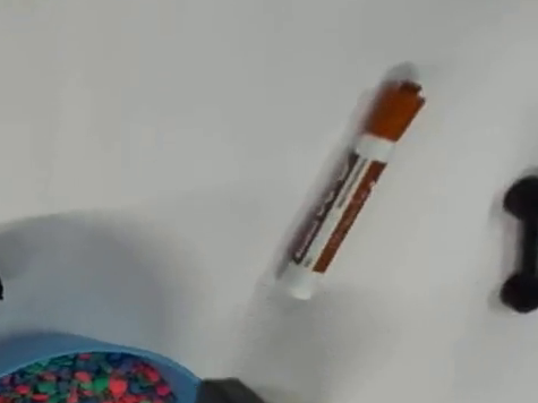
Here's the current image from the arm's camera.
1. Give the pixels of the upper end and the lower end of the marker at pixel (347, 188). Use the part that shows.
(413, 72) and (287, 294)
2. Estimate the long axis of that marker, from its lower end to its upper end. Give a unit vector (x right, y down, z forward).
(0.39, -0.89, -0.22)
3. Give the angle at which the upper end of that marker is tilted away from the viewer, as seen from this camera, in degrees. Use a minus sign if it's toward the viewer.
-10
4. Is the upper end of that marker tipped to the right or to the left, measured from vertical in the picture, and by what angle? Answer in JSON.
{"direction": "right", "degrees": 30}
